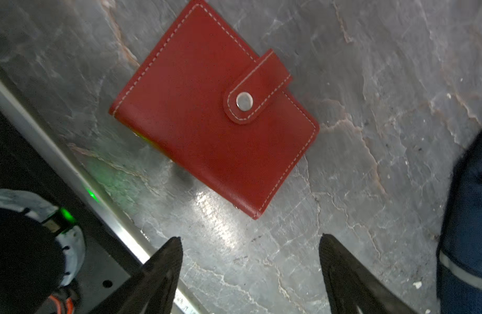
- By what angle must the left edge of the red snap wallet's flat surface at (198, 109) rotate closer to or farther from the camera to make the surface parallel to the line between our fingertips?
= turn it 10° farther from the camera
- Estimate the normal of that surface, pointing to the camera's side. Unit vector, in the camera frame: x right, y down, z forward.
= (0.14, 0.20, -0.97)
